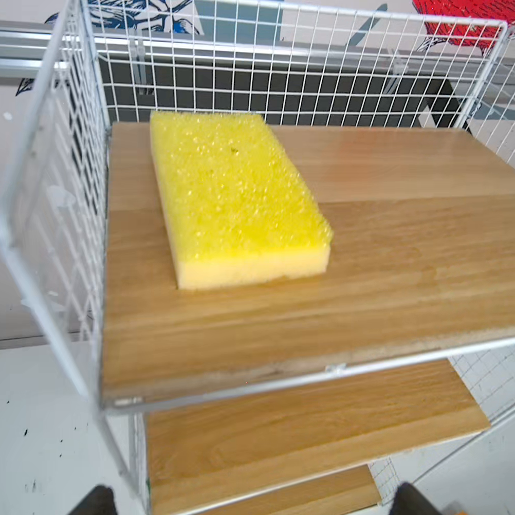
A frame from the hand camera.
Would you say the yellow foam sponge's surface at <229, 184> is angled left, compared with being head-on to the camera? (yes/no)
No.

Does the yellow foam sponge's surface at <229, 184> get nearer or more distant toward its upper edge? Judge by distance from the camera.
More distant.

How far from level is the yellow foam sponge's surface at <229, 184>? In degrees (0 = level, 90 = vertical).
1 degree.

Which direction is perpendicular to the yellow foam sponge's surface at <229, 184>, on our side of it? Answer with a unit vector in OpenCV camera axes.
x=0.14, y=-0.73, z=-0.67

